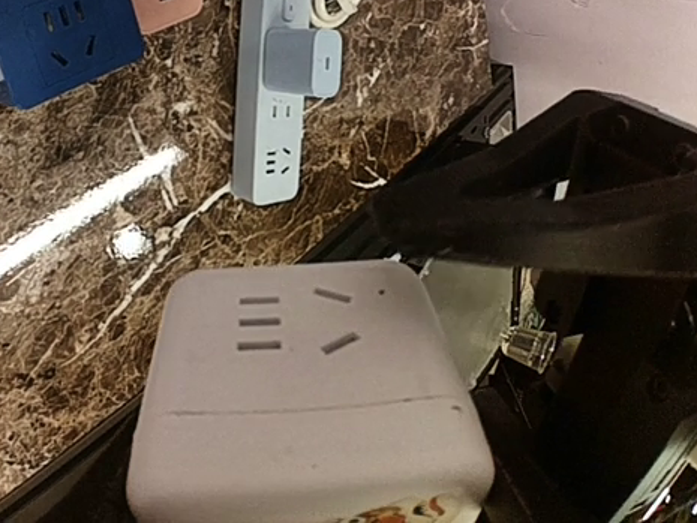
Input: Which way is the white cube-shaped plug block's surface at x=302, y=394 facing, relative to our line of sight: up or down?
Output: Up.
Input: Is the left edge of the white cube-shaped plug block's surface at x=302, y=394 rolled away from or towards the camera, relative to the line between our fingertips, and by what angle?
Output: 0 degrees.
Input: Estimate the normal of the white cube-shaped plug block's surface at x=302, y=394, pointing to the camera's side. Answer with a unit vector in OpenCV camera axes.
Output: (0.02, -0.81, -0.58)
